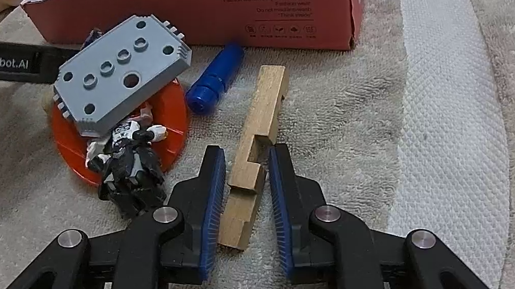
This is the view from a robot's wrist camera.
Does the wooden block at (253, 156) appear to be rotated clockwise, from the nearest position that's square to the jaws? Yes
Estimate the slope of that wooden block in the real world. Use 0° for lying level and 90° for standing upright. 8 degrees
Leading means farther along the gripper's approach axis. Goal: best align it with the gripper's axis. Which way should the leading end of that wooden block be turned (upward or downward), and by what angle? Turn it 44 degrees down
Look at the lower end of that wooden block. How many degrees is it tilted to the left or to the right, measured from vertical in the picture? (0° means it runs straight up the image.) 14 degrees left
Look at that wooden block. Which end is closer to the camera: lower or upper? Lower
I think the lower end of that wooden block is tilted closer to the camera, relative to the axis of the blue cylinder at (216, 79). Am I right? No
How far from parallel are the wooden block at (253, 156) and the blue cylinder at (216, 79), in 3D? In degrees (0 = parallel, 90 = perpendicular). 19 degrees
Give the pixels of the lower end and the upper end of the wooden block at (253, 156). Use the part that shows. (230, 247) and (274, 64)
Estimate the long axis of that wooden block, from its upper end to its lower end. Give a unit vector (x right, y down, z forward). x=-0.22, y=0.93, z=-0.31
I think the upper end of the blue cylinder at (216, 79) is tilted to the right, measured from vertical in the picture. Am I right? Yes
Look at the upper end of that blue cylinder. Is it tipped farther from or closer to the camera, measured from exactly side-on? Farther
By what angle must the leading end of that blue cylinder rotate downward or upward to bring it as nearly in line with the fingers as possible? Turn it 27 degrees down
